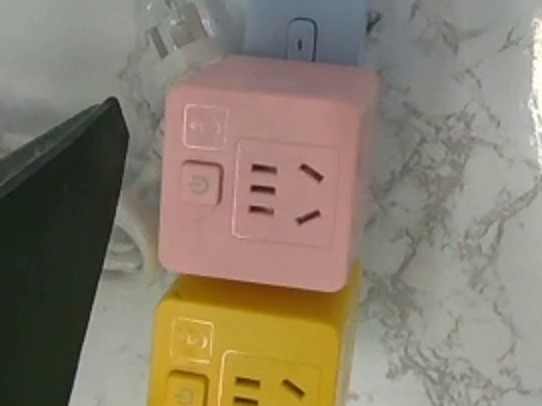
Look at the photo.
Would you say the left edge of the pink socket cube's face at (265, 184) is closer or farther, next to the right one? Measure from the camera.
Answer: farther
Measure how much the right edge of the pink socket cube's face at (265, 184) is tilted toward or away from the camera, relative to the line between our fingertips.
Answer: 7 degrees toward
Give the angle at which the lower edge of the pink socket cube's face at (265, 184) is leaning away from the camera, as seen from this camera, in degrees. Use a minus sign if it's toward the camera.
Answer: 16
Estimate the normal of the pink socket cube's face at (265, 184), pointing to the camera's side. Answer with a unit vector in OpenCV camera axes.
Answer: (-0.21, 0.29, -0.93)
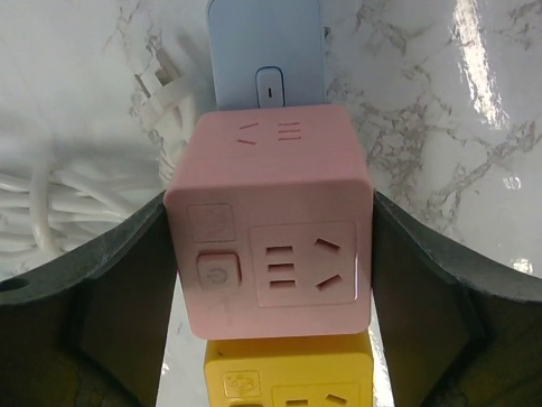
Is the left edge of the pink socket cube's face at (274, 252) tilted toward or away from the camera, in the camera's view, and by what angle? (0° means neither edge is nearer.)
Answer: 3 degrees away
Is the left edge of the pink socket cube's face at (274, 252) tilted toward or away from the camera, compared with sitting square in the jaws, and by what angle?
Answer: 2 degrees away
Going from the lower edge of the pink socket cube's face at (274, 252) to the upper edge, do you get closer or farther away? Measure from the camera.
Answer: closer
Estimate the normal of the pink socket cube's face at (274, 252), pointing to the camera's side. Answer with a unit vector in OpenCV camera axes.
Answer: (-0.05, 0.51, -0.86)
